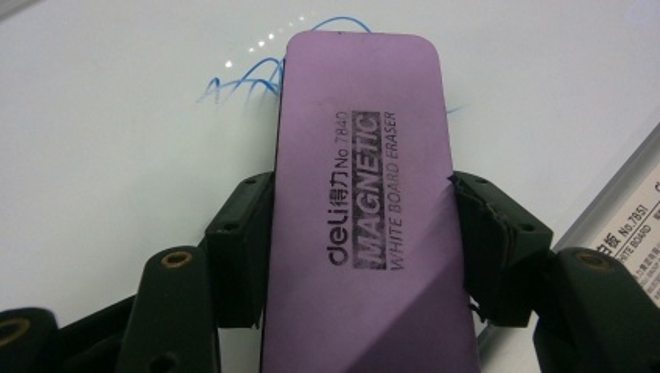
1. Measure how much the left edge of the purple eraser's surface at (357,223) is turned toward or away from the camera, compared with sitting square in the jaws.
toward the camera by 2°
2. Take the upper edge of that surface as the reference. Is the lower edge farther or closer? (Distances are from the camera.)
closer
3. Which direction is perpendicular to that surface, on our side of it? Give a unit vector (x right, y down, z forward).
x=0.03, y=-0.36, z=-0.93
